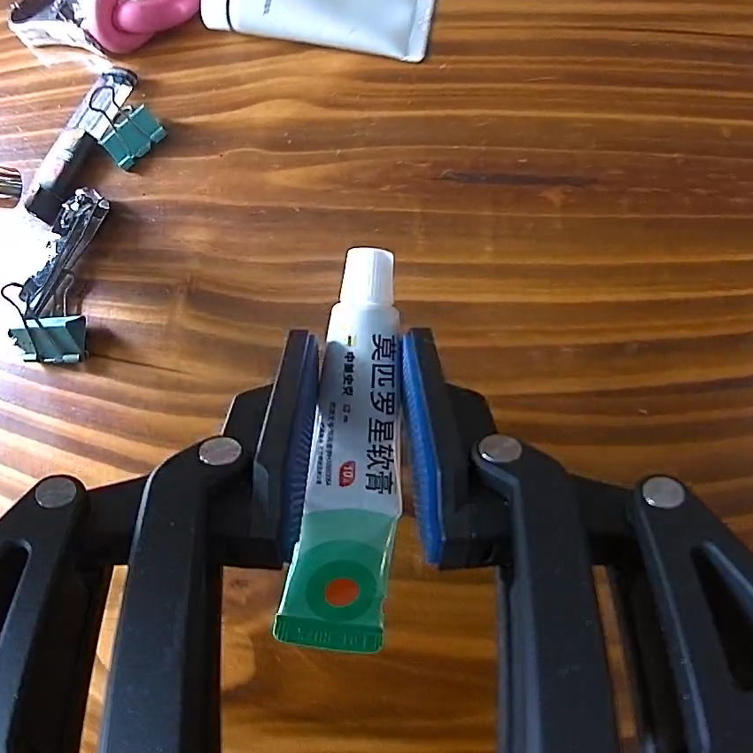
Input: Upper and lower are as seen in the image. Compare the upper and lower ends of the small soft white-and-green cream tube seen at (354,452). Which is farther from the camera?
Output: upper
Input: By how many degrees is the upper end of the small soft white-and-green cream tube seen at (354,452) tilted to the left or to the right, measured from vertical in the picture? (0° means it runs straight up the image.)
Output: right by 4 deg
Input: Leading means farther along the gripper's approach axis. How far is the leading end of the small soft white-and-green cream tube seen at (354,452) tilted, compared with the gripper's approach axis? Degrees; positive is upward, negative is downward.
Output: 29
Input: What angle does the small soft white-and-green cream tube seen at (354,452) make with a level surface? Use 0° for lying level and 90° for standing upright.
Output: 20 deg
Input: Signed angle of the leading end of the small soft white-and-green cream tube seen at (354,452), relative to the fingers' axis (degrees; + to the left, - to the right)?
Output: -4
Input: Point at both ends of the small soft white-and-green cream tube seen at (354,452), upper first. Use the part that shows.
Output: (368,248) and (338,651)
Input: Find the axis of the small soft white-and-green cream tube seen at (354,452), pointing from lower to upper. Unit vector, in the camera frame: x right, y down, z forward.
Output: x=0.04, y=-0.88, z=0.47
